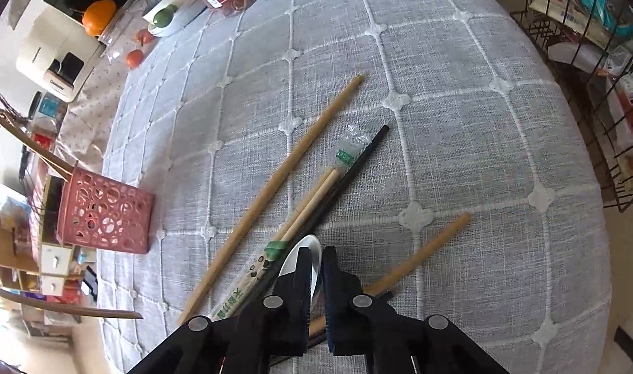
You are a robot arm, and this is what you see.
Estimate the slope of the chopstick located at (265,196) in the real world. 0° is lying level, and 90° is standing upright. 1 degree
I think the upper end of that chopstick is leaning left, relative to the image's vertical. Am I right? nope
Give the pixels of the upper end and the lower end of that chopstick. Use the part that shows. (361,74) and (179,324)
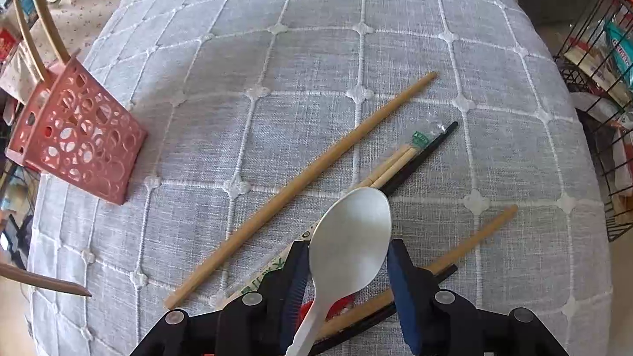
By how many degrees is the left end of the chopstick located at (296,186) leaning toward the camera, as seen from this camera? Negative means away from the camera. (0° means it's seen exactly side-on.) 4
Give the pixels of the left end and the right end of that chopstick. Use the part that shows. (165,307) and (435,71)
